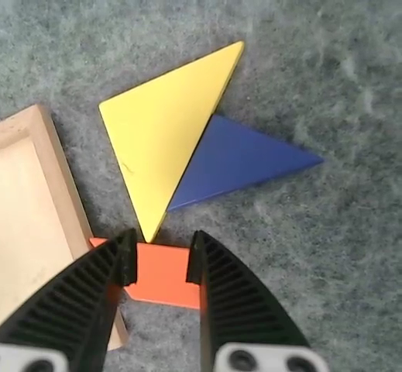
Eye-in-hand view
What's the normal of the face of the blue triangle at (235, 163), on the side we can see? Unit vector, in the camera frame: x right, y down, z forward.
[-0.17, 0.03, -0.98]
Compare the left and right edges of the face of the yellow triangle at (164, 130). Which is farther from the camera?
the left edge
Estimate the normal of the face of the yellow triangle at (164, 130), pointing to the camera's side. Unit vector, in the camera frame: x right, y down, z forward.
[-0.13, 0.07, -0.99]
